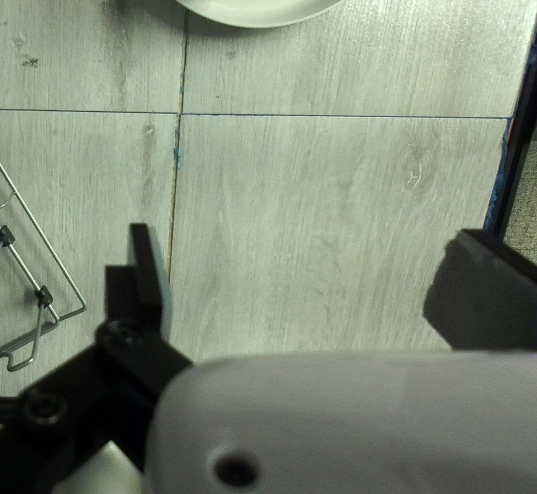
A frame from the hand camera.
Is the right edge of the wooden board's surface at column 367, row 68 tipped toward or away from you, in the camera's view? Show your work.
Normal (right, down, forward): x=0.35, y=0.31, z=-0.88
Result: away
